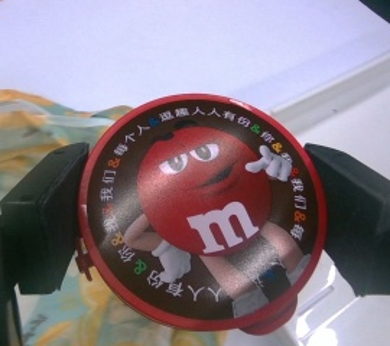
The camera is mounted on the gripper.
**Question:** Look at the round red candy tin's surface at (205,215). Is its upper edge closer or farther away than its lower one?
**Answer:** Farther away.

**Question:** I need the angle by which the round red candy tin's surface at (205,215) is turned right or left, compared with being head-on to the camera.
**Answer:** 9 degrees right.

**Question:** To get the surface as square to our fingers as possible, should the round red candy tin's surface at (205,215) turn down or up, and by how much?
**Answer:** Turn it 42 degrees down.

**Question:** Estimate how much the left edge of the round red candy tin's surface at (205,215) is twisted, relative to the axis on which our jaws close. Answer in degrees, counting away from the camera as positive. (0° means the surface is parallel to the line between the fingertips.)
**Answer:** -3

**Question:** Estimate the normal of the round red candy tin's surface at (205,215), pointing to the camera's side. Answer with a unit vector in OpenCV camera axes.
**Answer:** (0.12, -0.42, -0.90)

